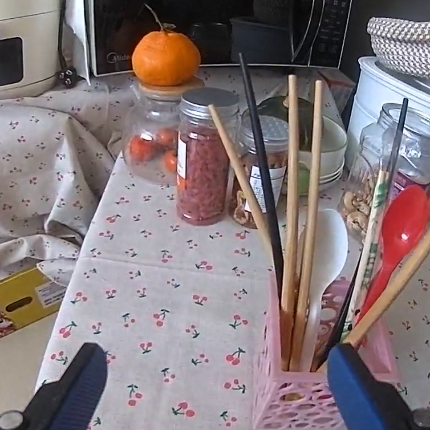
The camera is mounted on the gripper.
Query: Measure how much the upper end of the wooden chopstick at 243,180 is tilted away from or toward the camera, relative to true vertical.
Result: 24° away
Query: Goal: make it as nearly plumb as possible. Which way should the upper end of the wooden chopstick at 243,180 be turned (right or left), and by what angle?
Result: turn it 33° right
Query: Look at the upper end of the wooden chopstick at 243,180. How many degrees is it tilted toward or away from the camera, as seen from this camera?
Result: 7° toward
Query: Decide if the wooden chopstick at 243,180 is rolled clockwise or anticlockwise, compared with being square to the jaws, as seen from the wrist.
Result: anticlockwise
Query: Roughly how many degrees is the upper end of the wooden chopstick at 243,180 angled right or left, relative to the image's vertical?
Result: 23° left
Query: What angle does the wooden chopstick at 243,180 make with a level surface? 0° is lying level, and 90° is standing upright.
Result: 52°
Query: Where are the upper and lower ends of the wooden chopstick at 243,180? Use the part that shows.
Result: 210,104 and 274,257
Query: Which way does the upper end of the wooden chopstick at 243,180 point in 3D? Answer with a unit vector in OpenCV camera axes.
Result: (-0.39, -0.90, -0.17)
